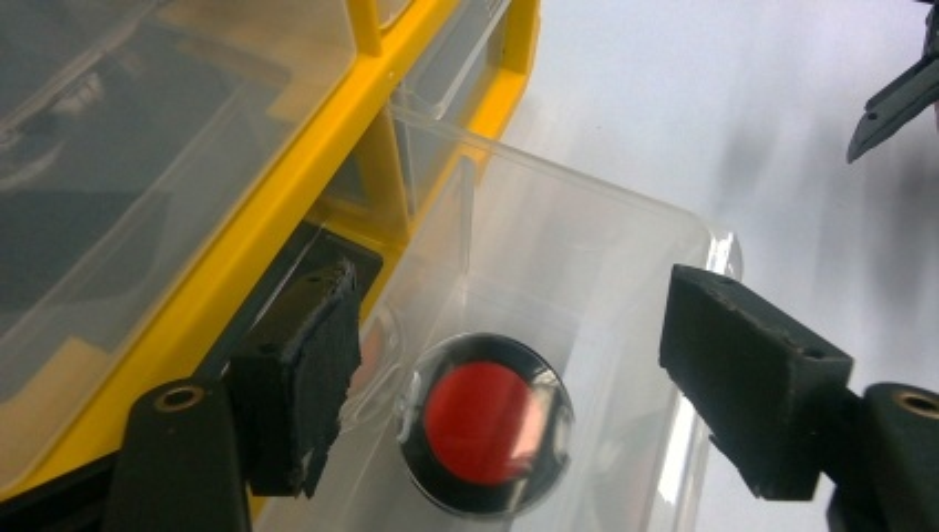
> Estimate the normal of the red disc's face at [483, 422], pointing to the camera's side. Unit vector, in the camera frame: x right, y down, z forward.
x=0.02, y=-0.48, z=-0.88
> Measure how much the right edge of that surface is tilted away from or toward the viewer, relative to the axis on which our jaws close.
1 degree away
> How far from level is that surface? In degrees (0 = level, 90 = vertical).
2 degrees
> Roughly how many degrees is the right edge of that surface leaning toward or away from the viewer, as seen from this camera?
3 degrees away
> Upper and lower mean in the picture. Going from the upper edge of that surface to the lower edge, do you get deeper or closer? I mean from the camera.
closer
